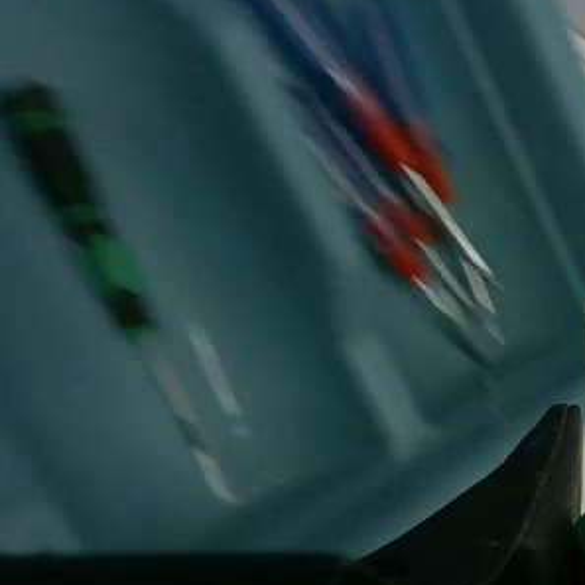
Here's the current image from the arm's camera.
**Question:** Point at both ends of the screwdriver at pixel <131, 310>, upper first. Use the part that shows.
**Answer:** <17, 85> and <230, 505>

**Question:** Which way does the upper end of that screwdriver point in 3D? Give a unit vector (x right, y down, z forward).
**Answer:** [-0.38, -0.93, -0.03]

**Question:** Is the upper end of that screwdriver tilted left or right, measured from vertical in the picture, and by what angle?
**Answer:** 27° left

